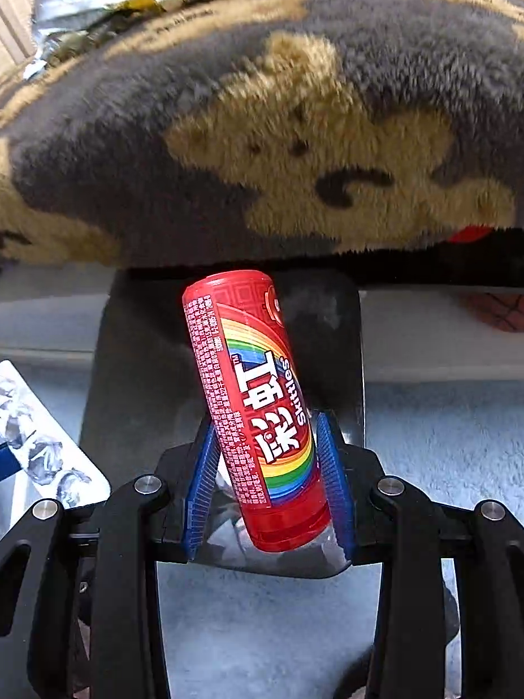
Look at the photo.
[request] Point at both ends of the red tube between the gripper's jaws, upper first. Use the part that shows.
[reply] <222, 272> and <297, 547>
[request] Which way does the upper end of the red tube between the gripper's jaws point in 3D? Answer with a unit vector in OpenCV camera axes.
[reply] [-0.25, -0.97, -0.02]
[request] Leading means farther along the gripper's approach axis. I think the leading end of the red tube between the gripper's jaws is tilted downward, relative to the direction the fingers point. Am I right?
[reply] nope
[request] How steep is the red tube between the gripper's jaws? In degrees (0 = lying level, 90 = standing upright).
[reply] 25 degrees
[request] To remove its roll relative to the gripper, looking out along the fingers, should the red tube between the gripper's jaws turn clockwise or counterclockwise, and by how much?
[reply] turn it CW by 15 degrees
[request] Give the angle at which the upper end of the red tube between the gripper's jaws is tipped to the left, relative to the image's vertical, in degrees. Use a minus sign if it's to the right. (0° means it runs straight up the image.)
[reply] 15
